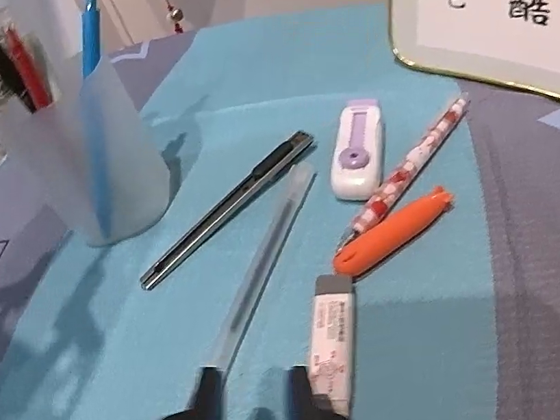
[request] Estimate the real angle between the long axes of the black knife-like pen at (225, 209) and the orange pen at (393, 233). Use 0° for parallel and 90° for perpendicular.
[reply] 12°
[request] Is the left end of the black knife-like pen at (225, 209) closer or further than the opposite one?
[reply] closer
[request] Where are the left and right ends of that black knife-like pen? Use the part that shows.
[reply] (142, 287) and (309, 134)
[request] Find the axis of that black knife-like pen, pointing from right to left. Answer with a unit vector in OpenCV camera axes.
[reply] x=-0.69, y=0.66, z=-0.31
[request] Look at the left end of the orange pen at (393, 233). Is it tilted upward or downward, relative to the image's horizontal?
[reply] downward
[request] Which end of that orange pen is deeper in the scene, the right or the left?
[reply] the right end
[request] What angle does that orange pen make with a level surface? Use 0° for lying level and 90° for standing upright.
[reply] 0°
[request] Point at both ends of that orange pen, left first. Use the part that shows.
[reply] (335, 272) and (450, 193)
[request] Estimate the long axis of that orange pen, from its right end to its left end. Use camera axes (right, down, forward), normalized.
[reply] x=-0.83, y=0.51, z=-0.23
